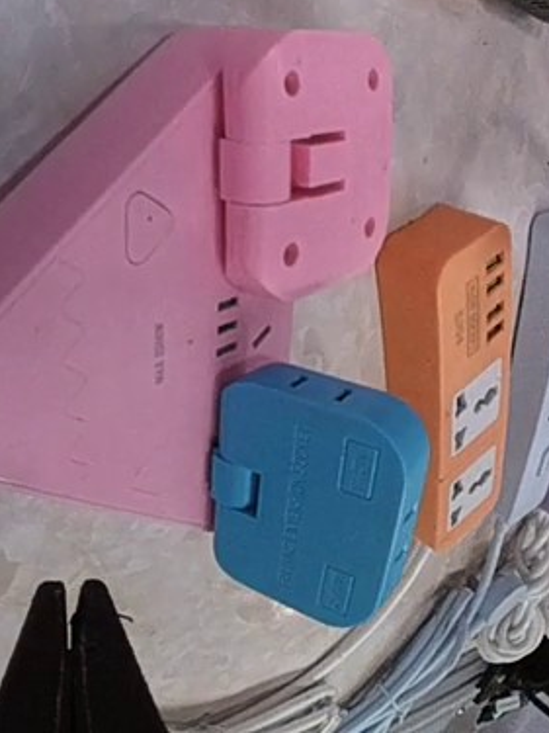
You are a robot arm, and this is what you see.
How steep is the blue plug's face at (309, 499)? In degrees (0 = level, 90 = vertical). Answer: 68°.
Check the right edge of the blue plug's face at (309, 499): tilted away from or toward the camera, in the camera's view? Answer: Toward.
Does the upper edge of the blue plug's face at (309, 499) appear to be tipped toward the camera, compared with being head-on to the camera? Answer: Yes.
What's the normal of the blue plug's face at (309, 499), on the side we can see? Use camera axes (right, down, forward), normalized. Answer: (-0.48, 0.32, -0.81)
